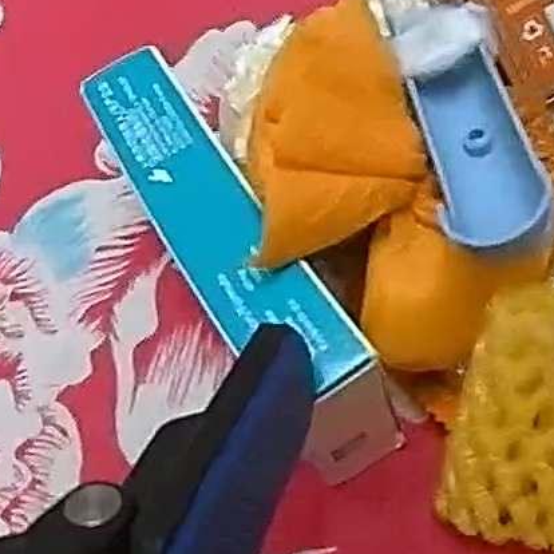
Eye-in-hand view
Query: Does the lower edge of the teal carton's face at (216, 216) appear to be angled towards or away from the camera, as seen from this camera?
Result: towards the camera
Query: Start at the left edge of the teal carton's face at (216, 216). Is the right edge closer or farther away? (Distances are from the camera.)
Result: closer
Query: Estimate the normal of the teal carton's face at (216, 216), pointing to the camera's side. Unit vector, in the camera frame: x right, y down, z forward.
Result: x=-0.14, y=-0.47, z=-0.87
